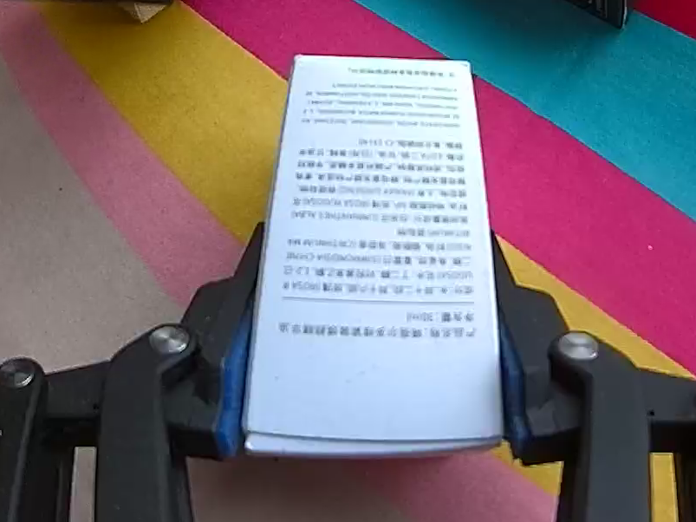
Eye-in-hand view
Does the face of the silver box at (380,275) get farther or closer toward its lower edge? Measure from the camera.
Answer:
Closer
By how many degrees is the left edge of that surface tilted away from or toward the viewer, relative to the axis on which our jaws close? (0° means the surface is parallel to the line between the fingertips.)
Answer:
0°
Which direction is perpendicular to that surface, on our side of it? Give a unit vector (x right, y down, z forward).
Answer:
x=-0.03, y=-0.36, z=-0.93
